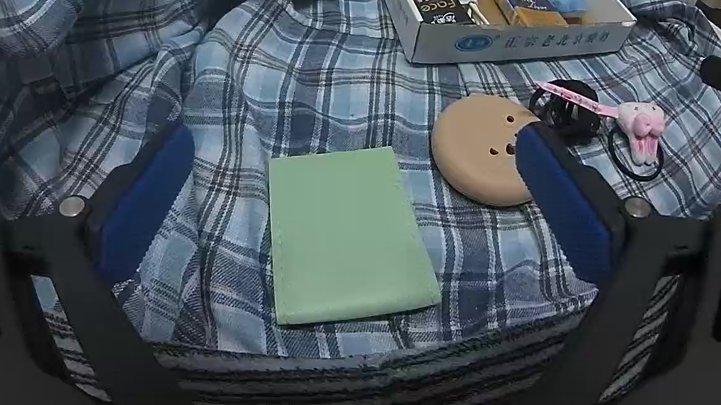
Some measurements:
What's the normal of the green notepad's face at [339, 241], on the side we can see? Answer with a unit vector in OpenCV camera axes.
x=0.03, y=-0.54, z=-0.84

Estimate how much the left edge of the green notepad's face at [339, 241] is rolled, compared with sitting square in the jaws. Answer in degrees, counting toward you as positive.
1

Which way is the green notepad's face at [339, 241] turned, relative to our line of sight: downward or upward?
up

